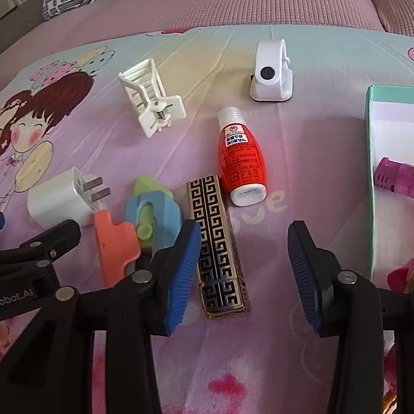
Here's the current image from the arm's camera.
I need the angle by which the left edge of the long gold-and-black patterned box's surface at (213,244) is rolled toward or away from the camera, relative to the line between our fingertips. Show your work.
Normal (right, down, forward): (-0.31, -0.45, -0.83)
Line between the fingertips: (0.99, 0.01, -0.12)
Result: away by 12 degrees
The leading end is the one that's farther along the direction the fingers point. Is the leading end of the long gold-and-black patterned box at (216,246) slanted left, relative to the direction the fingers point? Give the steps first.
Ends: upper (204,177); lower (229,315)
Axis, lower to upper (right, down, forward): (-0.13, -0.85, 0.51)
Fingers: (0.12, -0.43, 0.89)
Result: yes
